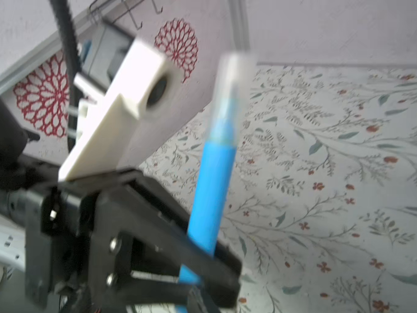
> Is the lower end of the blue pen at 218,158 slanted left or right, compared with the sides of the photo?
left
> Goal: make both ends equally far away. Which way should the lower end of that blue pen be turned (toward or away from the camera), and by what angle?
turn it 6 degrees toward the camera
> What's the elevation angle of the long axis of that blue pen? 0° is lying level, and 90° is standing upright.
45 degrees
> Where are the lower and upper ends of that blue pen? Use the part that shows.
200,251 and 240,52
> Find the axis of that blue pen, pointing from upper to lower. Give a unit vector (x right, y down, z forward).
(-0.17, 0.98, 0.09)
